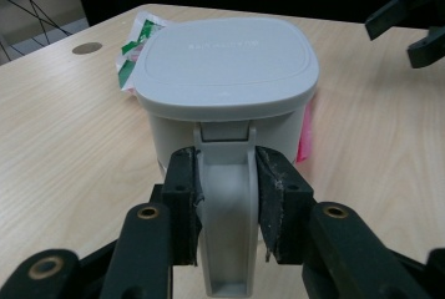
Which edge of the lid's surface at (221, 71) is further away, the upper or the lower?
Upper.

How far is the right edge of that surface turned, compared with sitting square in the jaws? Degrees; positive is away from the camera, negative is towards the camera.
-2

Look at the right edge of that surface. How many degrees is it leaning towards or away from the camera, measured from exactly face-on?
0°.

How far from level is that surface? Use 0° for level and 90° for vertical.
6°.

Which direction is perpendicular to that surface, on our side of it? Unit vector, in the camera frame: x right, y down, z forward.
(0.01, -0.67, -0.74)

